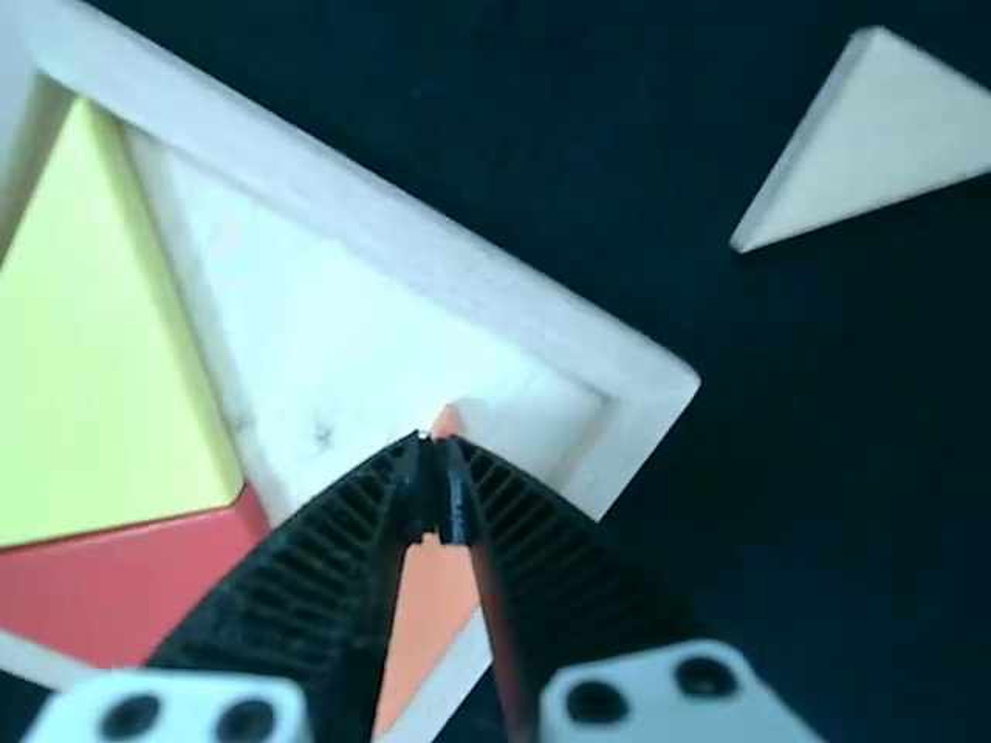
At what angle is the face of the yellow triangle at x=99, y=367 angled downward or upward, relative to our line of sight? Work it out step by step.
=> Normal (right, down, forward): (0.03, 0.34, -0.94)
Result: Downward by 22 degrees
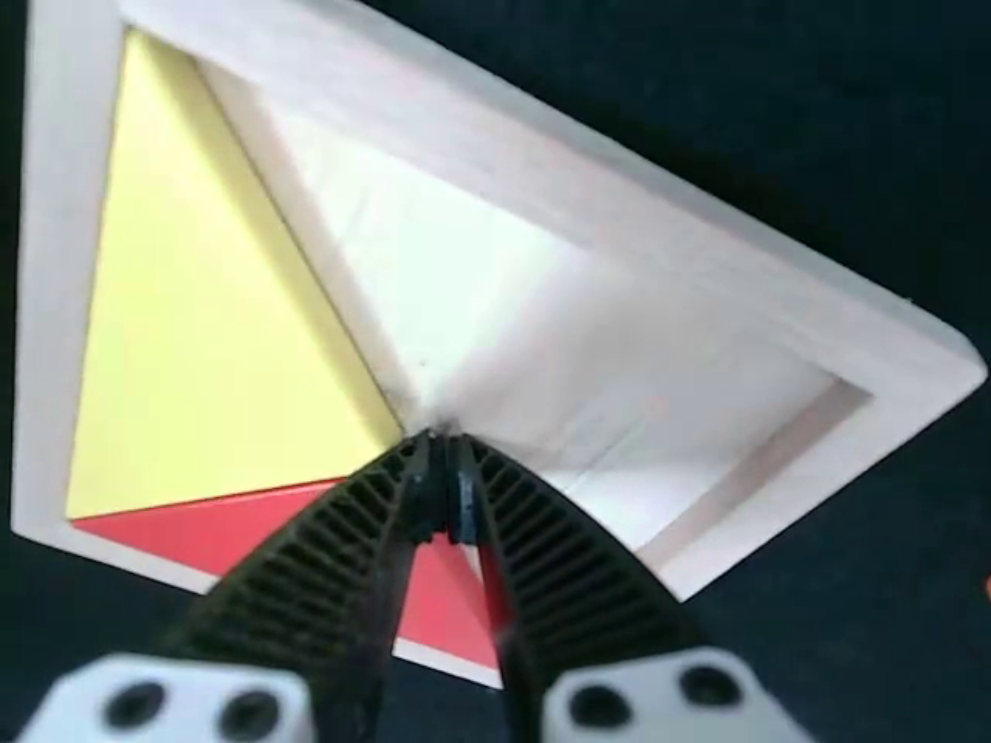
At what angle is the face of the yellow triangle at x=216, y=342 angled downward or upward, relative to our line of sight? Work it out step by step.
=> Normal (right, down, forward): (-0.07, 0.65, -0.76)
Result: Downward by 41 degrees
